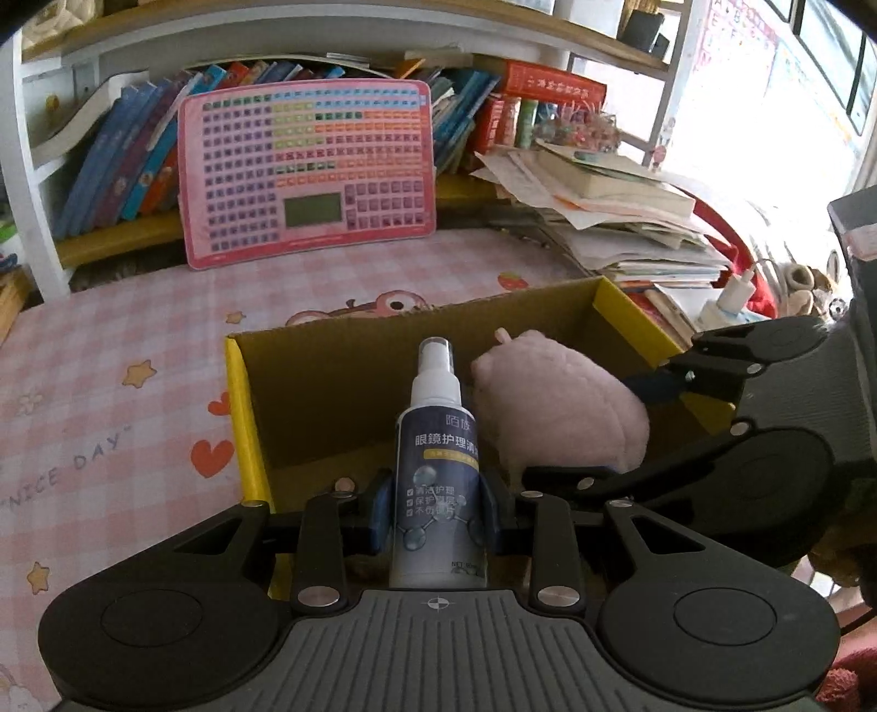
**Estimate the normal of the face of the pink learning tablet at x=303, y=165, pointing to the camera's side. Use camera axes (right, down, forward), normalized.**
(0.42, 0.30, -0.86)

